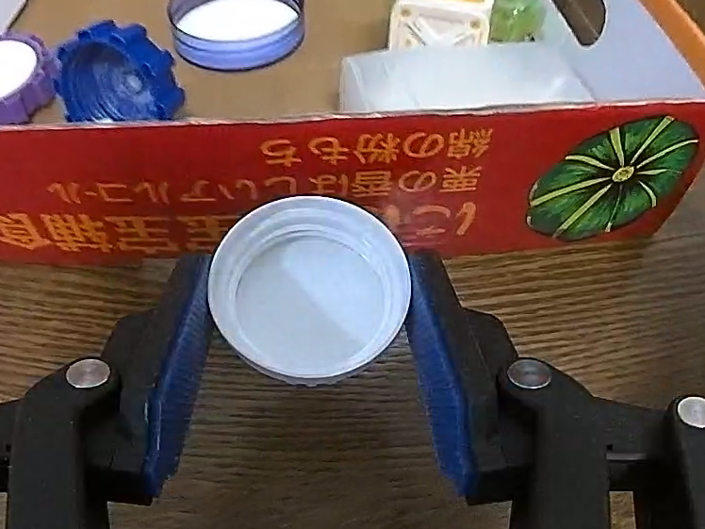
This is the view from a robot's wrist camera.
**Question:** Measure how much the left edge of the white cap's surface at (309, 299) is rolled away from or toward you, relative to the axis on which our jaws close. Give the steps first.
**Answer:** Normal (right, down, forward): [0.05, -0.37, -0.93]
Line between the fingertips: [1.00, -0.01, 0.09]
Result: 2° away.

